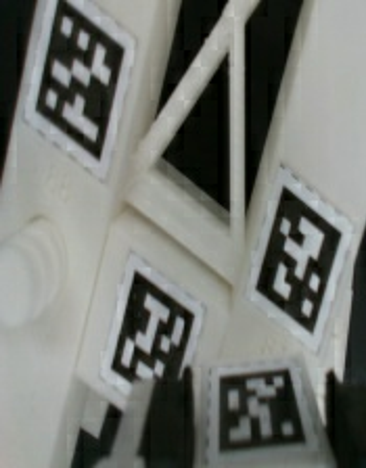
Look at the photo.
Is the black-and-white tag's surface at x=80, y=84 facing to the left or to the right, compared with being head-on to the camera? Left.
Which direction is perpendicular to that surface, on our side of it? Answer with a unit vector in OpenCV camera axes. [-0.14, 0.20, -0.97]
